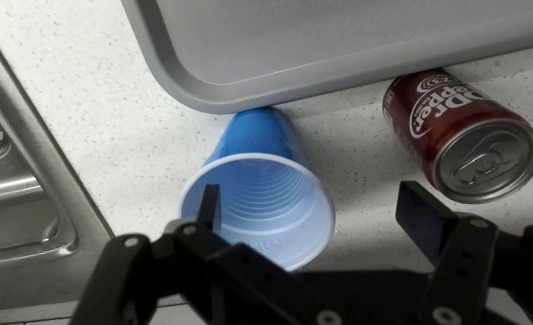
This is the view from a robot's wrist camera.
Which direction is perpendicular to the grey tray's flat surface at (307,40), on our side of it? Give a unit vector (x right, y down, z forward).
x=-0.04, y=0.51, z=-0.86
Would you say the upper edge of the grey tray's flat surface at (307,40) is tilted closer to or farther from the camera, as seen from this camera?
Closer.
